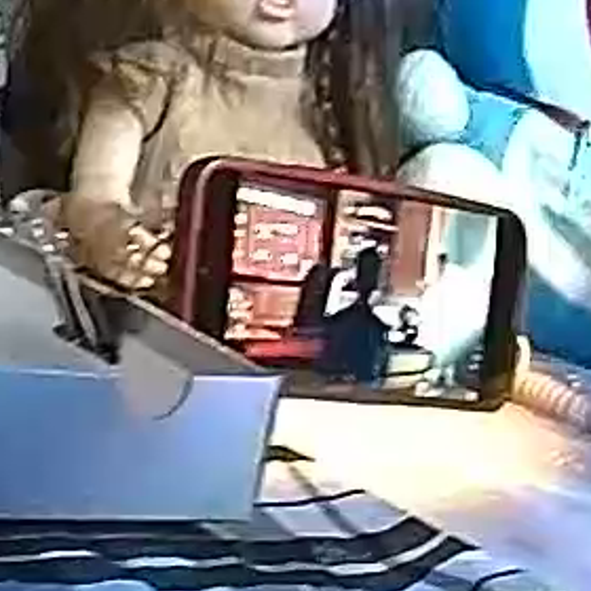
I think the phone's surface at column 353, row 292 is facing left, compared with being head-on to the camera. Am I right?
Nope
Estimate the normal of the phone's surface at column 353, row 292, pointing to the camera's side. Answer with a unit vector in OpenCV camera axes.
[0.62, 0.08, -0.78]
